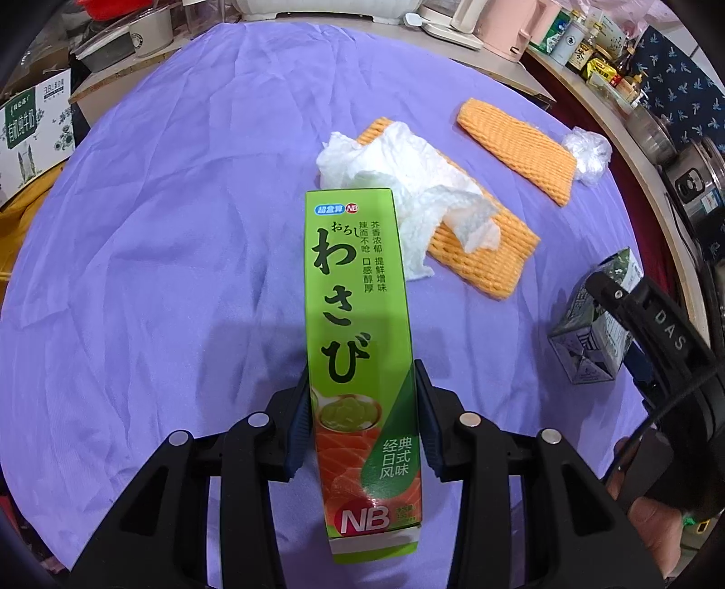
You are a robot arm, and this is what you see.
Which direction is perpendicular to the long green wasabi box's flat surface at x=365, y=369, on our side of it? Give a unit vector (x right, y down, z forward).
x=0.10, y=-0.29, z=-0.95

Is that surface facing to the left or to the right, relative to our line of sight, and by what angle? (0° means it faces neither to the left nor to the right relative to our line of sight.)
To the right by 6 degrees

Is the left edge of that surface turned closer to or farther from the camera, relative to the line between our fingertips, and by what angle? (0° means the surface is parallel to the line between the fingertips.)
Closer to the camera by 5 degrees

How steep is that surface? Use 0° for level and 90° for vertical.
6 degrees

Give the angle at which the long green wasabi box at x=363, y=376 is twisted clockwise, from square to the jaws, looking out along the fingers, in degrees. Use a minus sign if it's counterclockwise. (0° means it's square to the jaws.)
-5

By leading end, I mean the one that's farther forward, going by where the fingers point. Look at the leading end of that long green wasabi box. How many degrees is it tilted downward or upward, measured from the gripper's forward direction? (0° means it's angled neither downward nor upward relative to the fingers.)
Upward by 58 degrees

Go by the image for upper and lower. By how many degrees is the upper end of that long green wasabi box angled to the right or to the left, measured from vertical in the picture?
To the left by 4 degrees

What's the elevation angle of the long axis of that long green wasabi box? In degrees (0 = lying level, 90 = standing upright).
0 degrees

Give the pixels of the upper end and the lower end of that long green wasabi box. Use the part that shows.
x=350, y=187 and x=377, y=561

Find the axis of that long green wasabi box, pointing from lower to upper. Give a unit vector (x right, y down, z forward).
x=-0.07, y=-0.95, z=0.29

